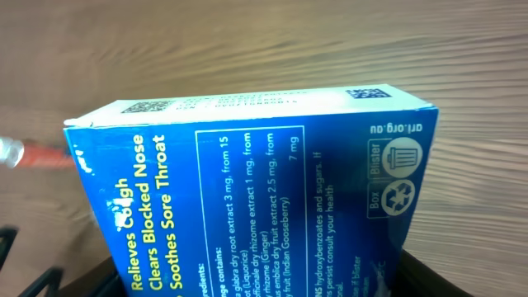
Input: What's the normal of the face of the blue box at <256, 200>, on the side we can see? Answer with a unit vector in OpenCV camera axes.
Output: [0.00, 0.30, -0.96]
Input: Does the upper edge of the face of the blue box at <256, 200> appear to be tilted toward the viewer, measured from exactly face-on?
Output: yep
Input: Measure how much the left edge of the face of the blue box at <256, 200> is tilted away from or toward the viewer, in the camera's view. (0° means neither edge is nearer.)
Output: away from the viewer by 2°
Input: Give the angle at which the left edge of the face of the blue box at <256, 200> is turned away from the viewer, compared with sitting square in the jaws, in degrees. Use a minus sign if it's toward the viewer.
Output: 0
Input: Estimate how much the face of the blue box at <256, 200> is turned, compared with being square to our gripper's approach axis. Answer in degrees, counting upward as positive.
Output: 7
